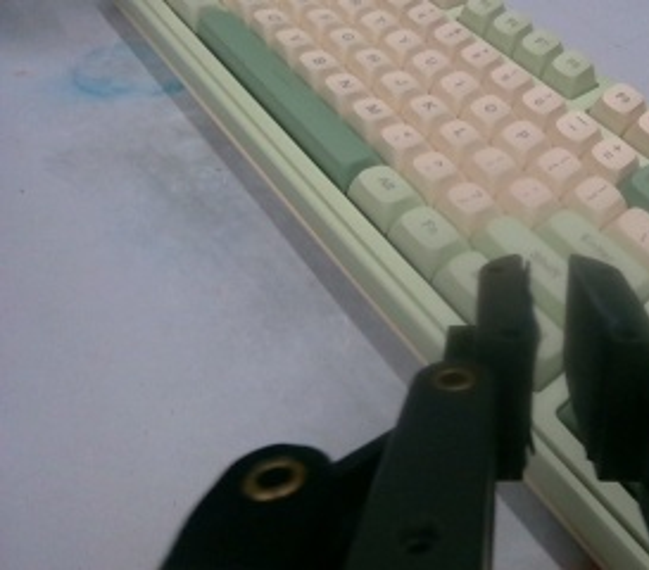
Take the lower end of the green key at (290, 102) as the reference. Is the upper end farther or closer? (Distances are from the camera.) Farther.
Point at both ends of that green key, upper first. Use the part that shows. (202, 11) and (362, 178)
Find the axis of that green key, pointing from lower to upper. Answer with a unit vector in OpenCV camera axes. x=-0.50, y=-0.66, z=0.57
